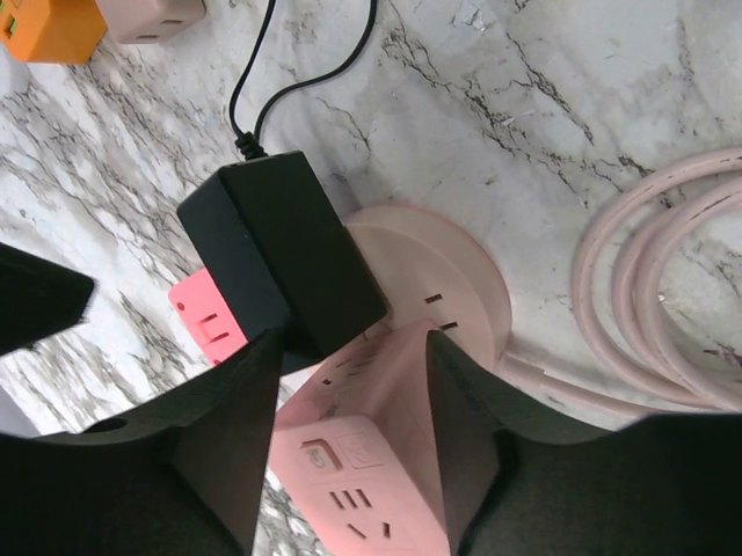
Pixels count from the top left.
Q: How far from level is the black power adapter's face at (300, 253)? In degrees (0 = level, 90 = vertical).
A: 82 deg.
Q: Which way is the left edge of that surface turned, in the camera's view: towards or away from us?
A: Towards us.
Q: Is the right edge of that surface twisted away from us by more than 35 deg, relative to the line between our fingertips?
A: Yes.
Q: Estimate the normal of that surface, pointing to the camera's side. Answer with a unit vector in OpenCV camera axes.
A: (0.68, -0.27, -0.68)
